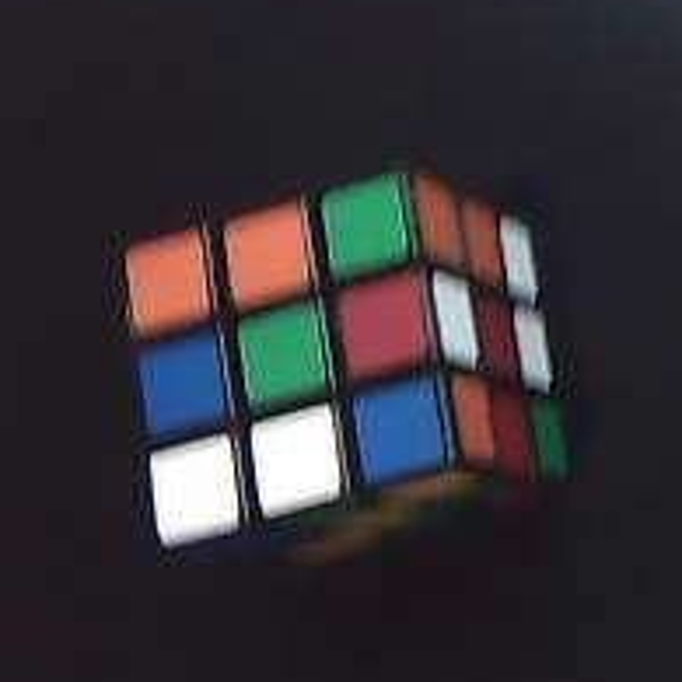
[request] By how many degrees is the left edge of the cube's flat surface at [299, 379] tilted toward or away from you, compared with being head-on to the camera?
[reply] 29° away
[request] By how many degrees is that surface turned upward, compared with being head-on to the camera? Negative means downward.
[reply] 7
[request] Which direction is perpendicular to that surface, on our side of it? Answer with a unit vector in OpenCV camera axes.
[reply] (-0.47, -0.12, -0.87)
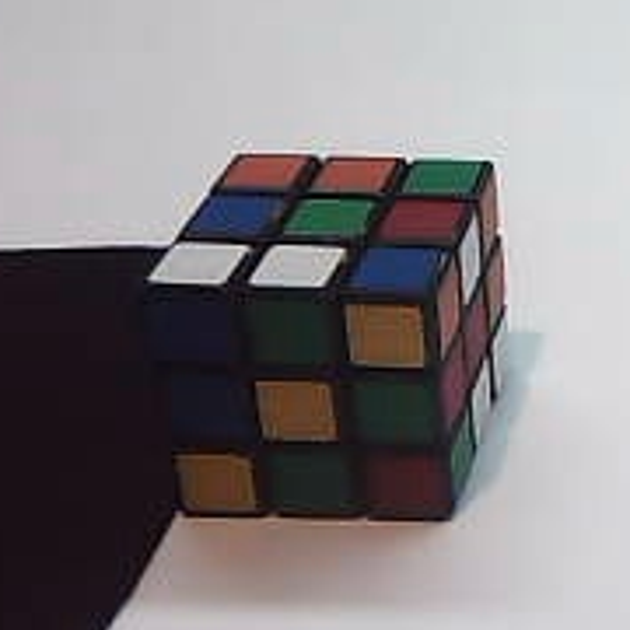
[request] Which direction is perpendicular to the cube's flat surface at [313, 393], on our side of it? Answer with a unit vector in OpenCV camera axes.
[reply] (-0.27, 0.54, -0.80)
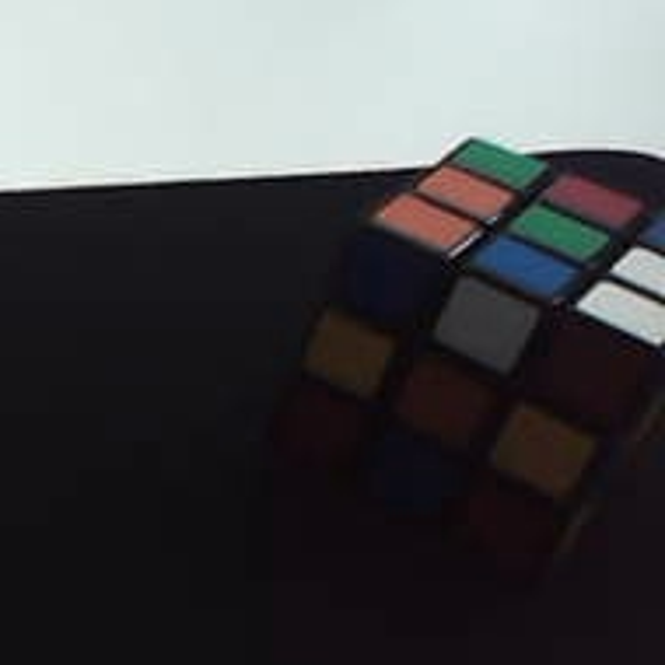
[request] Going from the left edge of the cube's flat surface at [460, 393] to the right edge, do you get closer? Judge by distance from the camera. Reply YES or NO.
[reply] YES
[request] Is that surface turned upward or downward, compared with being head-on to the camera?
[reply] down
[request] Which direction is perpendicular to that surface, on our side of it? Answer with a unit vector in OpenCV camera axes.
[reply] (-0.40, 0.39, -0.83)
